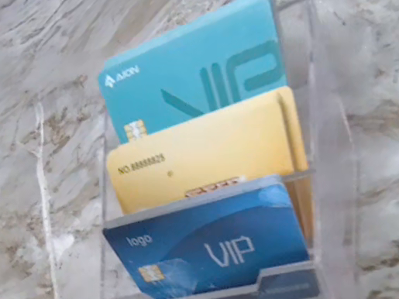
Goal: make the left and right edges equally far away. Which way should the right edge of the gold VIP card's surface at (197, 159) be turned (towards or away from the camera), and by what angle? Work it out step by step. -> Normal (right, down, forward): [-0.43, 0.06, -0.90]
Result: Turn it 26 deg away from the camera
